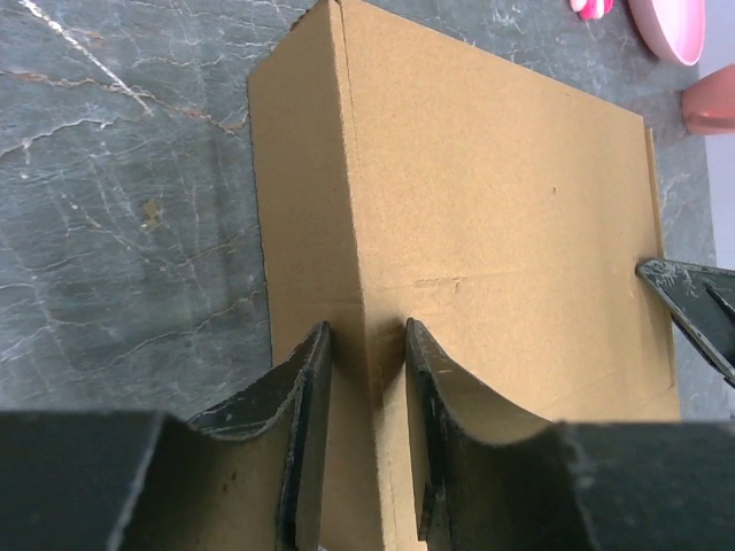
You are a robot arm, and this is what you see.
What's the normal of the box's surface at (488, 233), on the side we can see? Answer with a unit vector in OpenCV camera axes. [0.63, -0.06, -0.77]
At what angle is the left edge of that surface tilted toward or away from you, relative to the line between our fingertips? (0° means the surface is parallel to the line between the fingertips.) Toward me by 40°
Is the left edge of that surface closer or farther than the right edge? Closer
